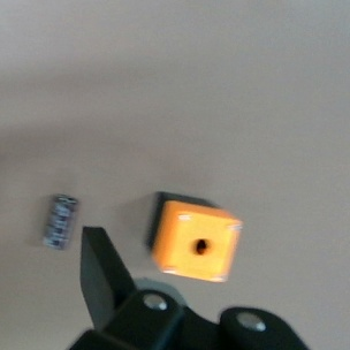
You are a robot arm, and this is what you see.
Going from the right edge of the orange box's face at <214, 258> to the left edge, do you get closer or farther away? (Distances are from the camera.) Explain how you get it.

Normal (right, down, forward): (0.37, 0.30, -0.88)
Result: closer

